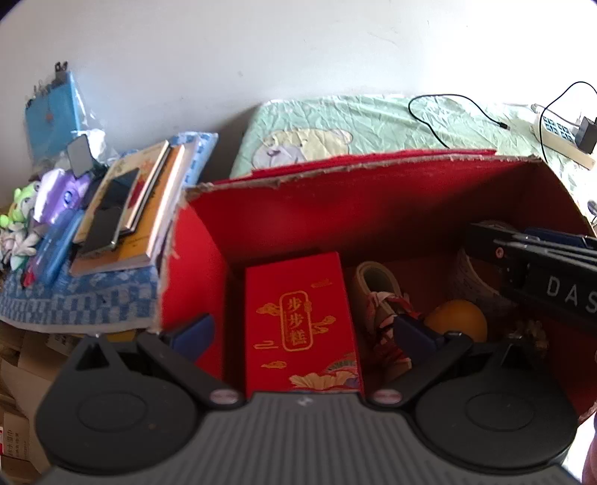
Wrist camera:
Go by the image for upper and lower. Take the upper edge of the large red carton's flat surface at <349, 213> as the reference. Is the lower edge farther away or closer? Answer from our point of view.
Farther away.

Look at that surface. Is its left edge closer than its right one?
Yep.

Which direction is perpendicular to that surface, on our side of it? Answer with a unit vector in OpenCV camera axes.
[0.07, 0.80, -0.60]

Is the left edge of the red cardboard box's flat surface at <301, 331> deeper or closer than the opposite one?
Deeper.

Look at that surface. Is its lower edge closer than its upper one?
Yep.

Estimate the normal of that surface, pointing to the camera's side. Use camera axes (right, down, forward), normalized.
[-0.17, -0.58, -0.80]

